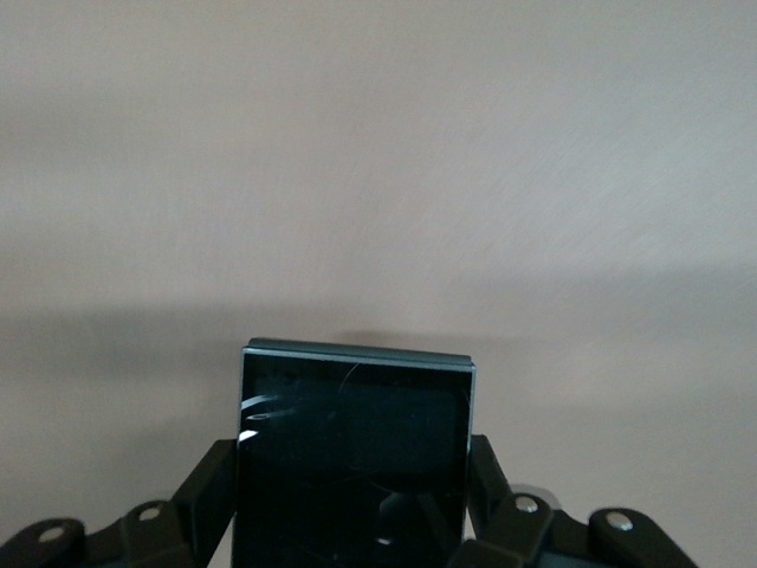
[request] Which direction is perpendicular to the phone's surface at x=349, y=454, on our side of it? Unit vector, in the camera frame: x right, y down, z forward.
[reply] x=-0.05, y=0.00, z=-1.00
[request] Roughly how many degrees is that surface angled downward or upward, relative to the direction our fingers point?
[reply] Upward by 7°.
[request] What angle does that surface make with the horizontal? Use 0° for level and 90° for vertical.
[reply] 3°.
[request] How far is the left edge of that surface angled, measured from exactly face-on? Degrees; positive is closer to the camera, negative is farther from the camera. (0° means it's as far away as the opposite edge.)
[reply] -7
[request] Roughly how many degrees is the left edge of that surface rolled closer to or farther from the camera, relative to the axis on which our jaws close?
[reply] Farther from the camera by 3°.
